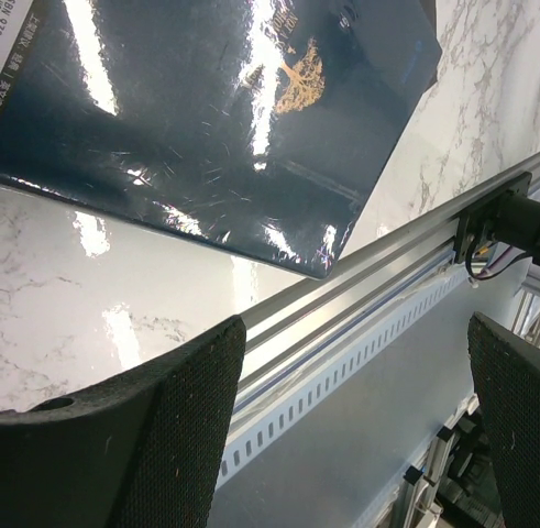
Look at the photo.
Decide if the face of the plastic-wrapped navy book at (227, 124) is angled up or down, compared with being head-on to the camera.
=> down
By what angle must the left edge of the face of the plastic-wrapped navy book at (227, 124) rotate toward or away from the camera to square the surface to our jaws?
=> turn it away from the camera by 49 deg
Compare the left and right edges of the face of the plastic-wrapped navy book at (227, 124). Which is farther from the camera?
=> the right edge
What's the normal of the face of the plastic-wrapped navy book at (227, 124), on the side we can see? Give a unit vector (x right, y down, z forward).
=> (0.63, 0.42, -0.65)
